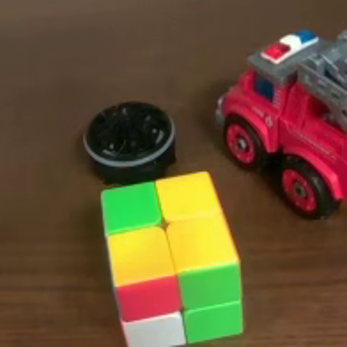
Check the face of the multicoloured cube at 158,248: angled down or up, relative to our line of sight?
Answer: up
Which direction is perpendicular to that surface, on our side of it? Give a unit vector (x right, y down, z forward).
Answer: [-0.13, -0.66, -0.74]
